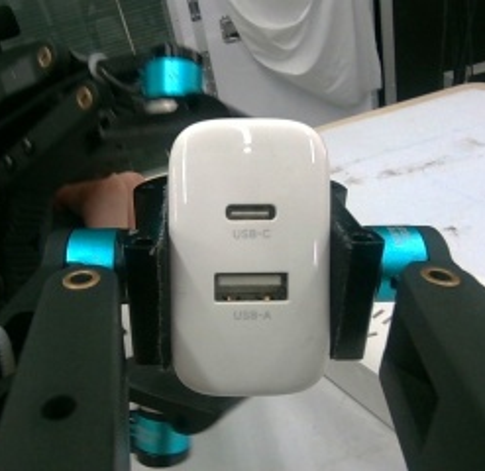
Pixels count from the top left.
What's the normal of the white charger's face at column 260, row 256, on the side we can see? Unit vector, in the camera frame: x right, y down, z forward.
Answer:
[0.09, 0.05, -1.00]
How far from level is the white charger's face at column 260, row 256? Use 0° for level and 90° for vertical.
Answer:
66°
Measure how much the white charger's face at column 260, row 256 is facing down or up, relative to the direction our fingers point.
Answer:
15° up
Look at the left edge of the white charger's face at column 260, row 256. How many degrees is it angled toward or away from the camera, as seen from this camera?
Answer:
7° toward the camera
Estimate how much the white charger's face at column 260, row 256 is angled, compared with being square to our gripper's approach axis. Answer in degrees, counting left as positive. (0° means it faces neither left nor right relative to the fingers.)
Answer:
1
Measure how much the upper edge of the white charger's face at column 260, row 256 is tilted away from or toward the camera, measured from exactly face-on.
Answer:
5° toward the camera
